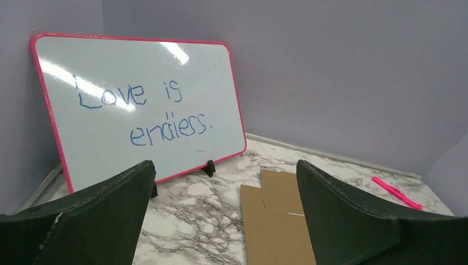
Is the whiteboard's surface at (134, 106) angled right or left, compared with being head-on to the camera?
Right.
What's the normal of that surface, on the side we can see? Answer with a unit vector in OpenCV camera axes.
x=0.65, y=-0.05, z=-0.76
